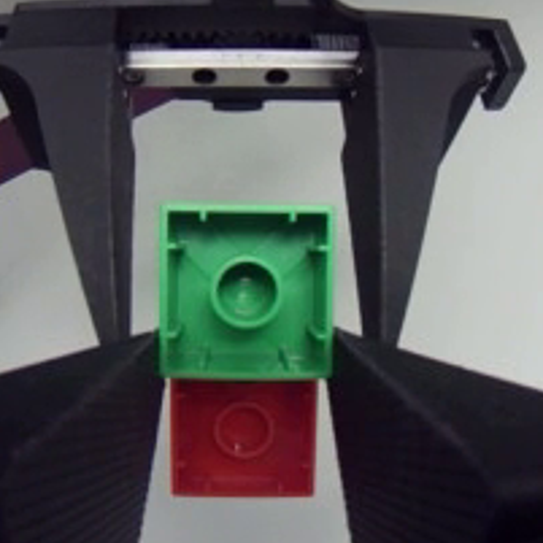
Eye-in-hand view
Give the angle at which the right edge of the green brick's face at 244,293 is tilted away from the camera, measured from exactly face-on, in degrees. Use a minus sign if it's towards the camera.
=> 6
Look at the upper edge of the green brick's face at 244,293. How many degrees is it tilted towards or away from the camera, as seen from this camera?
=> Towards by 3 degrees.
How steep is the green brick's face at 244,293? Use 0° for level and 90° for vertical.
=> 55 degrees.
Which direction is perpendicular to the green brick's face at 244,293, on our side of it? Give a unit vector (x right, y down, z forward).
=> (0.14, 0.02, -0.99)
